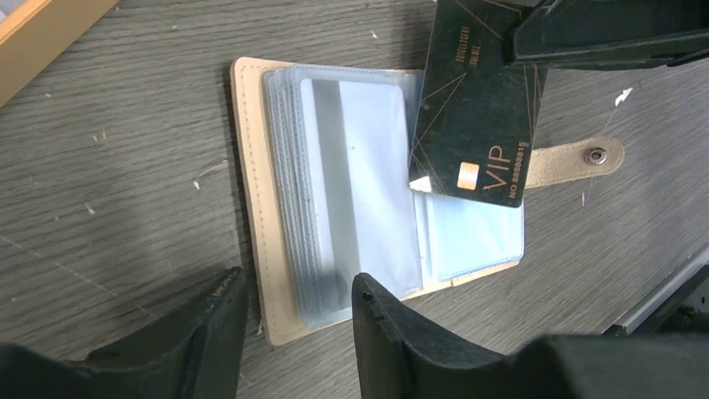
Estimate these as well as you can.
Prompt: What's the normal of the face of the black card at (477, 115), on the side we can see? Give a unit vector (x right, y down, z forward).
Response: x=0.06, y=-0.04, z=-1.00

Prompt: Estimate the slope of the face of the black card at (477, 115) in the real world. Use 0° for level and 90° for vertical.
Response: 32 degrees

